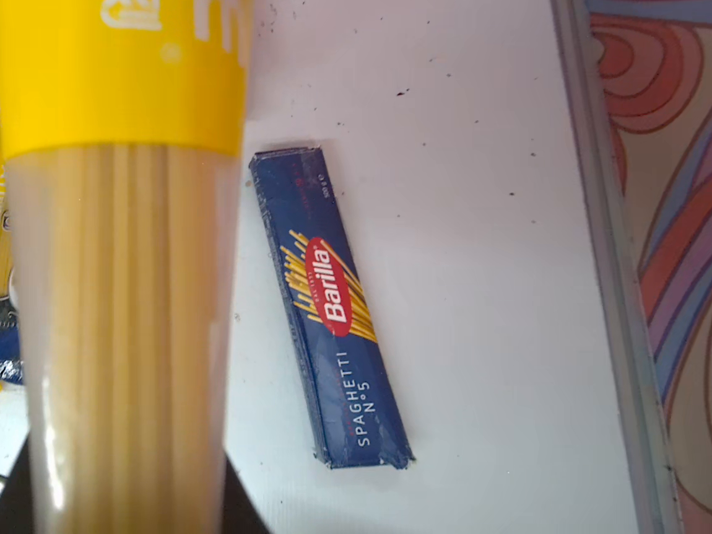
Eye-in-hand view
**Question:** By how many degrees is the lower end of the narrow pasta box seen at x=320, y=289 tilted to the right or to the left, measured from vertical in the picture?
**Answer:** 15° right

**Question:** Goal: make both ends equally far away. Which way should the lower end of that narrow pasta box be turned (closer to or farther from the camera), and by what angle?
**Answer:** Turn it 2° farther from the camera

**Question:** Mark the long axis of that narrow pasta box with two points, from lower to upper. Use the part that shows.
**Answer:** x=369, y=468 and x=282, y=146

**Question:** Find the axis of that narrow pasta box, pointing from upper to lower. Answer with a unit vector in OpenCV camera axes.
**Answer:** x=0.23, y=0.97, z=-0.06

